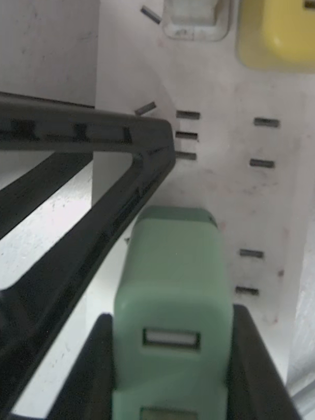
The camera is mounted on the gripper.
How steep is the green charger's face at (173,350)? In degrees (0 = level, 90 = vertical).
4°

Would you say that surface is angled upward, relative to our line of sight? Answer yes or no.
no

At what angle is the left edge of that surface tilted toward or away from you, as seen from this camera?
toward by 3°

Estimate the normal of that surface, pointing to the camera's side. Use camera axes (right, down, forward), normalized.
x=0.02, y=0.31, z=-0.95

